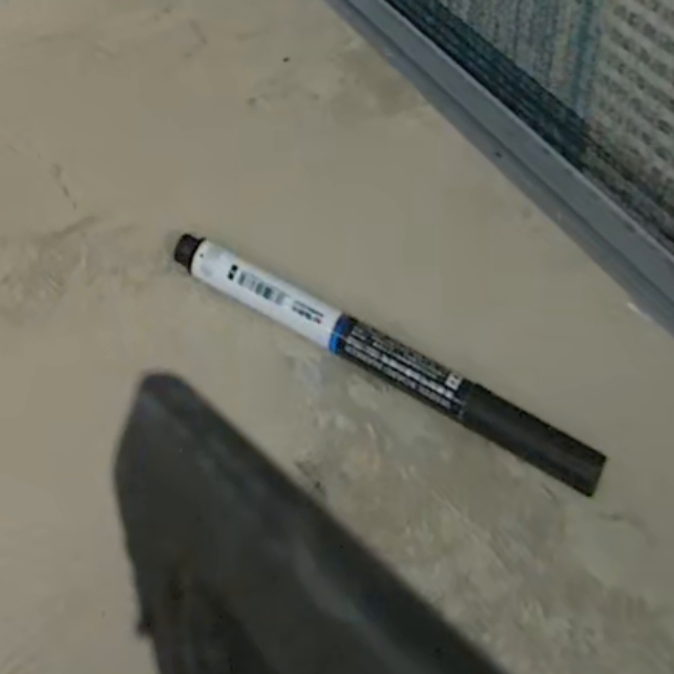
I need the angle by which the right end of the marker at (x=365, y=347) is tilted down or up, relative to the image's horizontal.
down by 29°
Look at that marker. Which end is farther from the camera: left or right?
the left end
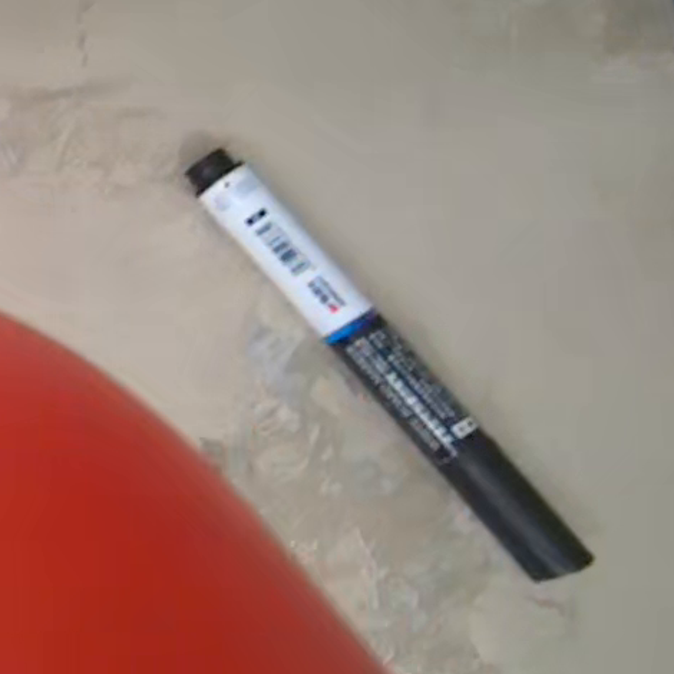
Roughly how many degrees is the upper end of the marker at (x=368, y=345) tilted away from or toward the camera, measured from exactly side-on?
toward the camera by 4°
